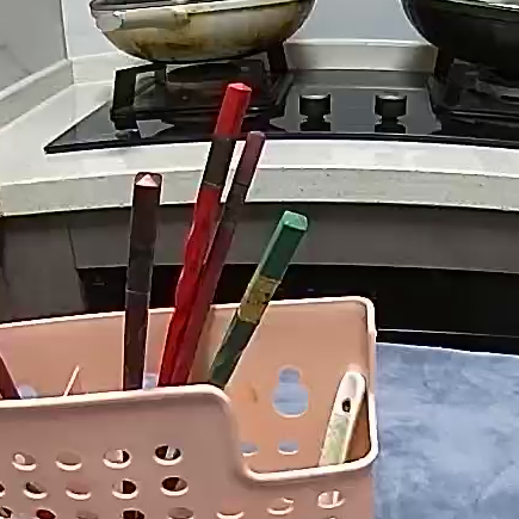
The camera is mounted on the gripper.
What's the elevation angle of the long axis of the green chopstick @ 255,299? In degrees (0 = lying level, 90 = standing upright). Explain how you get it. Ends: lower 214,385; upper 299,214
Axis, upper to lower (right, down, forward): [-0.35, 0.74, 0.58]
Up: [-0.08, -0.91, -0.40]
Result: 61°.
